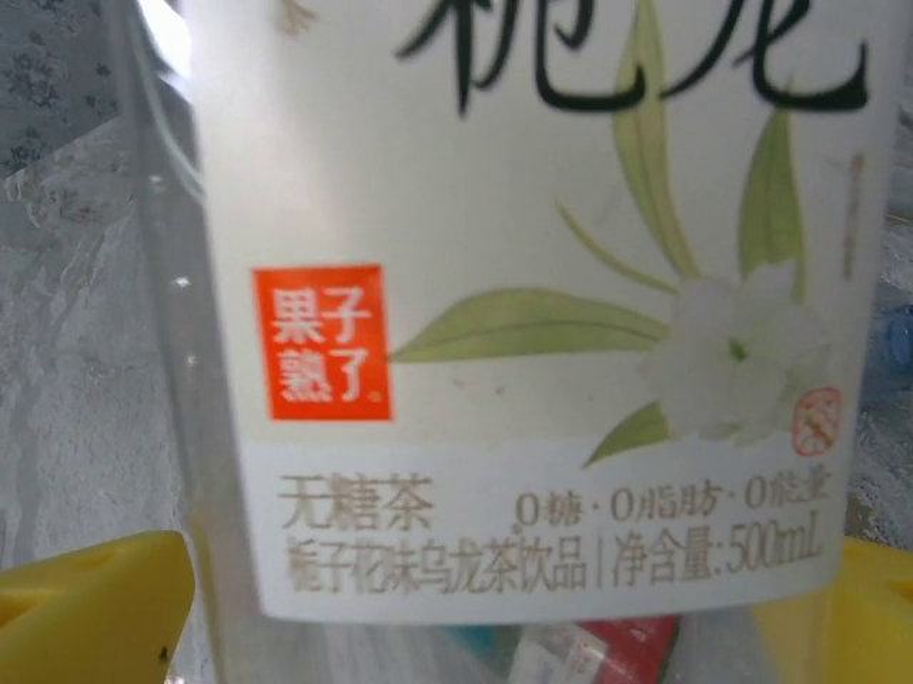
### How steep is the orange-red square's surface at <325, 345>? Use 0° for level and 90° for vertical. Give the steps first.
Normal (right, down, forward): [-0.06, 0.13, -0.99]
Up: [-0.16, -0.53, -0.83]
Result: 40°

